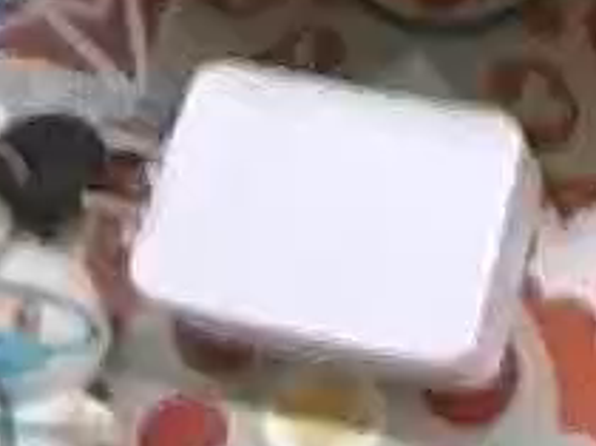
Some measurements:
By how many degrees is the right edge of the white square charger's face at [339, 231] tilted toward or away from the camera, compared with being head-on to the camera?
13 degrees toward

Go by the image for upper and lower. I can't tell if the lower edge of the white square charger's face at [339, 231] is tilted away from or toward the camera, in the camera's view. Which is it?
toward

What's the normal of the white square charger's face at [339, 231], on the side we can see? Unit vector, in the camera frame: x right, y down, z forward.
x=-0.24, y=-0.30, z=-0.92

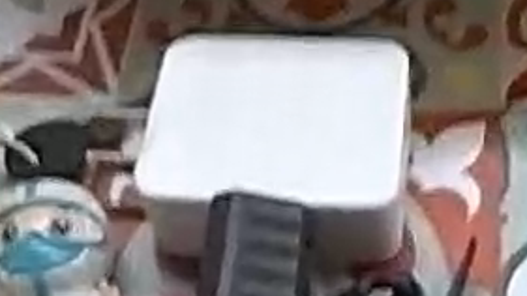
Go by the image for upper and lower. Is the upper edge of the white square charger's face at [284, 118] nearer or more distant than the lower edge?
more distant

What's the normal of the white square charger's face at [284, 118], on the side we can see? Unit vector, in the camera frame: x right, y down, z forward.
x=-0.12, y=-0.59, z=-0.80

